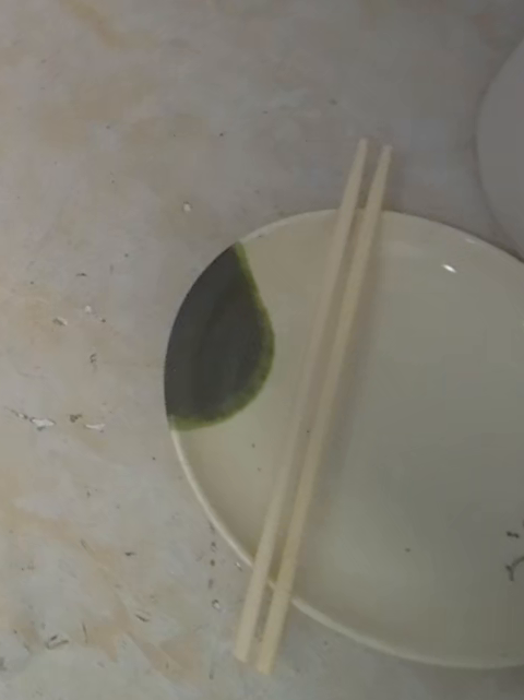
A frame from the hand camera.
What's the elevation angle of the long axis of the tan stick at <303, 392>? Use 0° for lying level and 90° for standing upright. 1°
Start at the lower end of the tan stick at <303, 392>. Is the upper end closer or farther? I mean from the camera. farther
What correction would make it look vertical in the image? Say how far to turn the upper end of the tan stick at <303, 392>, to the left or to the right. turn it 13° to the left
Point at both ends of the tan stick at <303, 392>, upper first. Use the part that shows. <362, 139> and <240, 660>
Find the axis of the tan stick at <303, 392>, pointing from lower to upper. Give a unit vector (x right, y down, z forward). (0.27, -0.92, 0.30)
